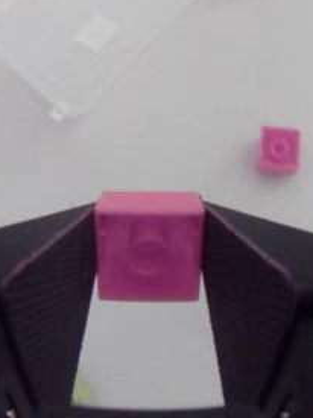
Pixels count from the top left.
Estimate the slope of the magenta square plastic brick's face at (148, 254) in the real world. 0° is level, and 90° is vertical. 32 deg
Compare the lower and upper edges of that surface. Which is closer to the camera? the upper edge
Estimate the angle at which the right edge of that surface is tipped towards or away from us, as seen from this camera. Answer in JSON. {"direction": "towards", "degrees": 3}
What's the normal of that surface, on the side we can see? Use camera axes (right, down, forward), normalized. x=-0.03, y=0.30, z=-0.95
